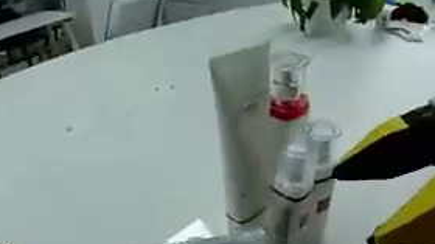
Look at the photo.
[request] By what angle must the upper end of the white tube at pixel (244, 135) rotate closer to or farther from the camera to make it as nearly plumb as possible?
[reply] turn it closer to the camera by 3°
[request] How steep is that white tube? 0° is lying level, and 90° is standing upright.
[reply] 87°
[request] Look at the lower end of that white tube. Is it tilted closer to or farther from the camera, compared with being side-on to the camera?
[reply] farther
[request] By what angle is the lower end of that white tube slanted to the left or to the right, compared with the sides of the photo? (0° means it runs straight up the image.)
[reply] right by 2°
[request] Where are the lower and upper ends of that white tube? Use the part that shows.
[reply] (246, 227) and (239, 43)
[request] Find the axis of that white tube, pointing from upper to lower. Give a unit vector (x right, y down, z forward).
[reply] [0.07, 0.90, 0.43]
